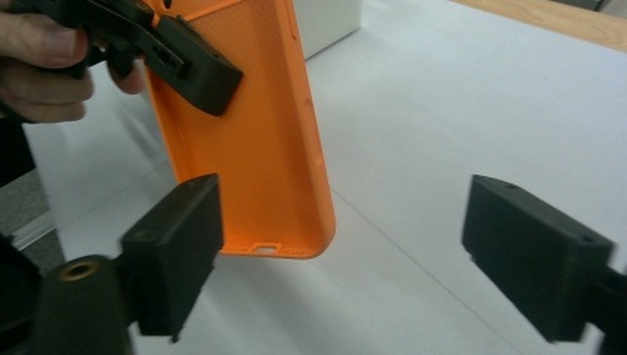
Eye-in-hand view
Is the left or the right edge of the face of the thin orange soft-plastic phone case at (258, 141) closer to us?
right
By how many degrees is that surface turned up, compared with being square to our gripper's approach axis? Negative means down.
-5
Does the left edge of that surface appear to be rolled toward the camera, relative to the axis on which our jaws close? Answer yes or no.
no
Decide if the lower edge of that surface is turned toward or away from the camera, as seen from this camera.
away
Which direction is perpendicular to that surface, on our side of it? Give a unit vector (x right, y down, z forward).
(-0.37, 0.36, -0.86)
